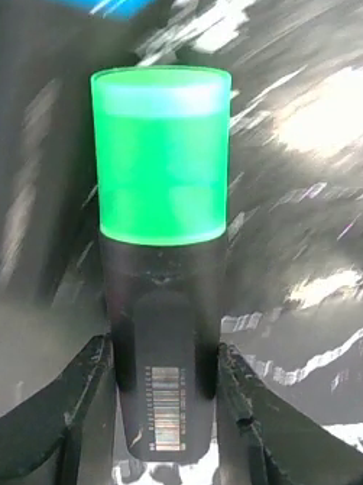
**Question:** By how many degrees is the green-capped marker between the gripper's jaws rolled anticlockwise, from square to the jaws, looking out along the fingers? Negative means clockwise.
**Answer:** 1

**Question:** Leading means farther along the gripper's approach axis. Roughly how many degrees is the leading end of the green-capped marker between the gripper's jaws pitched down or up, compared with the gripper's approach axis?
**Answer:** up by 71°

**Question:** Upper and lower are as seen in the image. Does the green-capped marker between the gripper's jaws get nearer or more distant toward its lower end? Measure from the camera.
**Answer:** more distant

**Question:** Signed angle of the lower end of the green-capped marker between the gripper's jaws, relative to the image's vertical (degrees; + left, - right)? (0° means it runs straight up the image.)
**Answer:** -1

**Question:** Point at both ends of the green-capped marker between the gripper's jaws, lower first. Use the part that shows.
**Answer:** (168, 462) and (160, 66)

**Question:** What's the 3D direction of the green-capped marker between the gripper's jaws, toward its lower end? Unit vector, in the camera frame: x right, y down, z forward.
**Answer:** x=0.00, y=0.89, z=0.46

